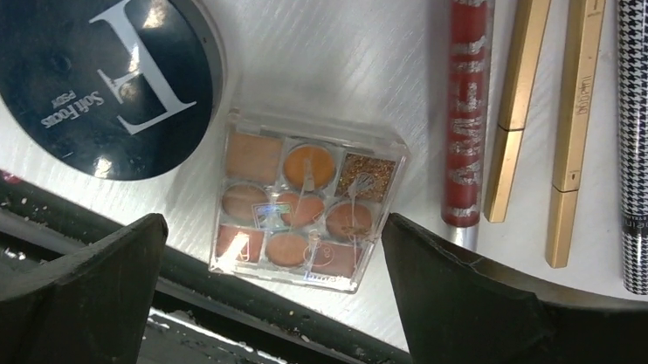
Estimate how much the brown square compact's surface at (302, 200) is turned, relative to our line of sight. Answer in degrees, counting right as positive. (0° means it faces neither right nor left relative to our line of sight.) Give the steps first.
Normal (right, down, forward): x=0.05, y=0.50, z=-0.86
Result: 0
